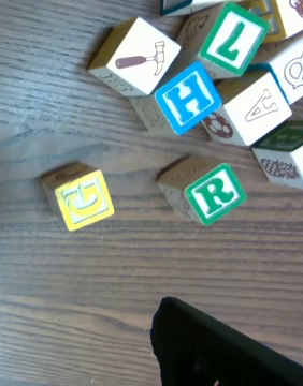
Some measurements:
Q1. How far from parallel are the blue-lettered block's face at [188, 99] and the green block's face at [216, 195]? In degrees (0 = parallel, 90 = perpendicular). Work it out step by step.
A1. Normal (right, down, forward): [0.48, 0.25, -0.84]
Other normal: [0.48, 0.24, -0.84]
Result: 1°

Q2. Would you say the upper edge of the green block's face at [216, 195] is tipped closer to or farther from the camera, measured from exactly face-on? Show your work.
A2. Normal (right, down, forward): [0.48, 0.24, -0.84]
Result: closer

